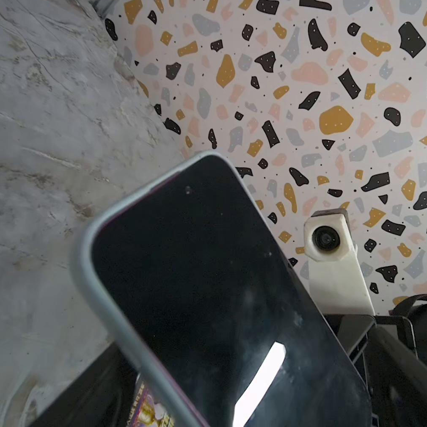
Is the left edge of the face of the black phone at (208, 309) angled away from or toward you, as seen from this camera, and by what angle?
37 deg toward me
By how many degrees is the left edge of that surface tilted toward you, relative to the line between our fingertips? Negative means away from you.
45
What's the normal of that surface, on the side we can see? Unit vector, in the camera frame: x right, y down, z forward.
(0.62, -0.28, -0.73)
